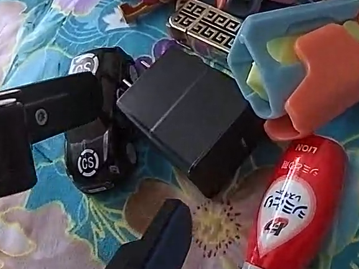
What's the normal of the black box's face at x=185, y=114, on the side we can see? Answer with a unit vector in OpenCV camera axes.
[-0.40, -0.43, -0.81]
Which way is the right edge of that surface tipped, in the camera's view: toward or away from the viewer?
toward the viewer
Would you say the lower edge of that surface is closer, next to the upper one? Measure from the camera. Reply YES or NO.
YES
